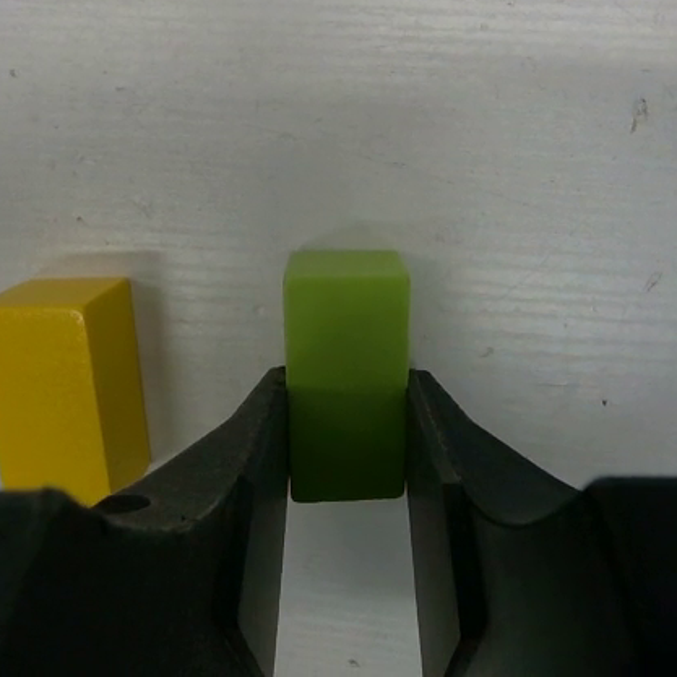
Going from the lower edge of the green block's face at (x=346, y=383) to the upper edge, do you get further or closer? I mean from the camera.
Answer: closer
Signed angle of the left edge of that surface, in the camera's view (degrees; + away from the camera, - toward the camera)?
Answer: -1
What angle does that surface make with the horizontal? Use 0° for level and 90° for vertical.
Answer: 4 deg
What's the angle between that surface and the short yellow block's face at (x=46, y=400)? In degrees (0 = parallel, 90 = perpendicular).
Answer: 2 deg
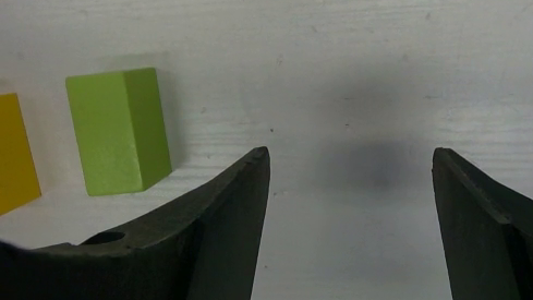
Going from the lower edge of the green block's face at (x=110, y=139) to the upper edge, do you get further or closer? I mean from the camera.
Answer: closer
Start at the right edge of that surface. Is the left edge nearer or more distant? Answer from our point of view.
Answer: more distant
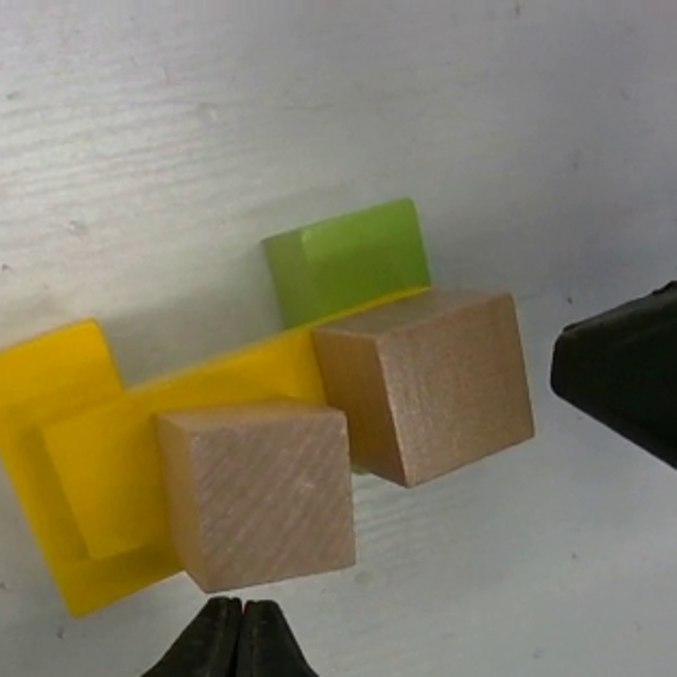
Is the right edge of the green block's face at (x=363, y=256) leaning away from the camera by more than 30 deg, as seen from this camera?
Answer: no
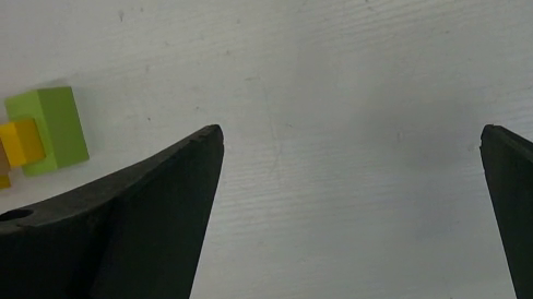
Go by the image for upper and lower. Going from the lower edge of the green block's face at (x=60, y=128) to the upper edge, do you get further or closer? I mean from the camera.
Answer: further
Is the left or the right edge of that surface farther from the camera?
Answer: right
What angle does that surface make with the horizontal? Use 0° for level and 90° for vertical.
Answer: 86 deg
